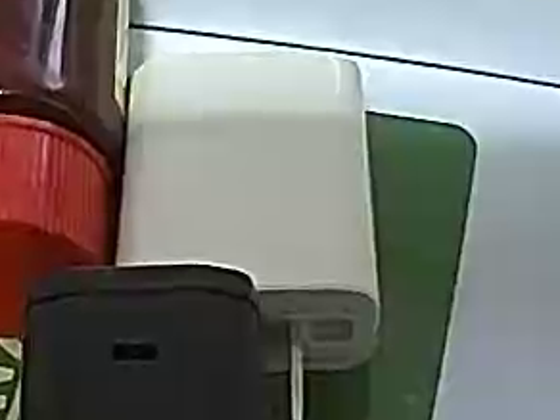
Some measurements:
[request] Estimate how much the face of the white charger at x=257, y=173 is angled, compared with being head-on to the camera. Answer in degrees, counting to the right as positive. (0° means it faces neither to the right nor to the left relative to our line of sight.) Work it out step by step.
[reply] Normal (right, down, forward): (0.00, -0.60, -0.80)
Result: -1
